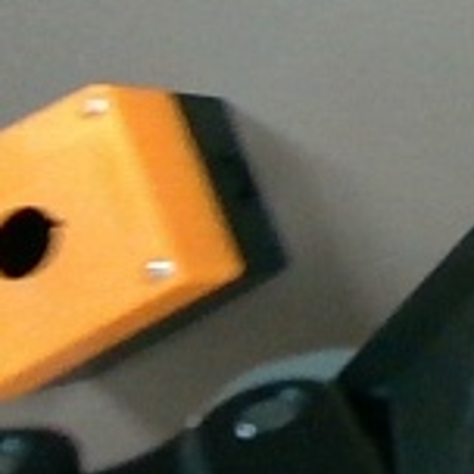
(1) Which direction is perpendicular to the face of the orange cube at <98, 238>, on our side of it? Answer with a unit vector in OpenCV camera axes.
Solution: (-0.49, 0.00, -0.87)
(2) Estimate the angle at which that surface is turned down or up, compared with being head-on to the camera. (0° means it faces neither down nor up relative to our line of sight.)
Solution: 1 degree up.
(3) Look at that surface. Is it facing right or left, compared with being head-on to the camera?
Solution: Left.
